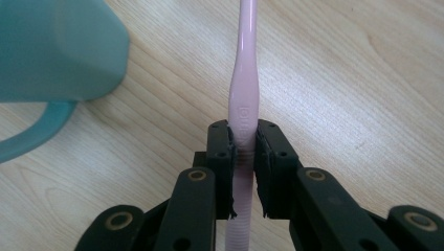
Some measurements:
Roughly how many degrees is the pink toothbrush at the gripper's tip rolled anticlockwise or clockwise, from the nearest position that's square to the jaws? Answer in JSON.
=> {"direction": "none", "degrees": 0}
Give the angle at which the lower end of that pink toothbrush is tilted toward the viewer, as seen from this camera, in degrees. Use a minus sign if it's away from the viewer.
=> -11
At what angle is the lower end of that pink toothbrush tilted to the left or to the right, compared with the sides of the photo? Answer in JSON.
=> {"direction": "left", "degrees": 1}
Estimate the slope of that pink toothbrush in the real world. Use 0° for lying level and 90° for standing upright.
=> 6°
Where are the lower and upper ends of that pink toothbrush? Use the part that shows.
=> (241, 250) and (247, 0)
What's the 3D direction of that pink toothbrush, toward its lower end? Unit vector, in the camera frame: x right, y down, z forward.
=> x=-0.01, y=0.99, z=0.14
